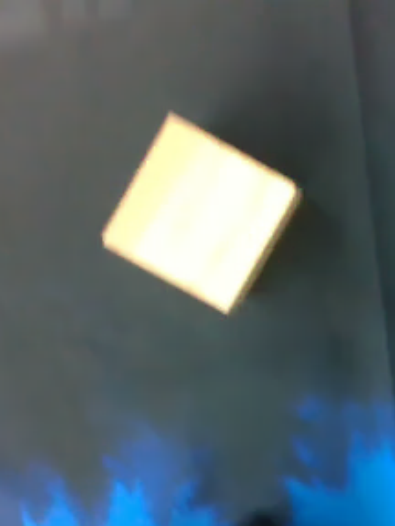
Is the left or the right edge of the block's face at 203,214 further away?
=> The left edge.
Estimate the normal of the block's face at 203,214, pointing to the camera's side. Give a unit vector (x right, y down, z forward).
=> (-0.17, 0.06, -0.98)
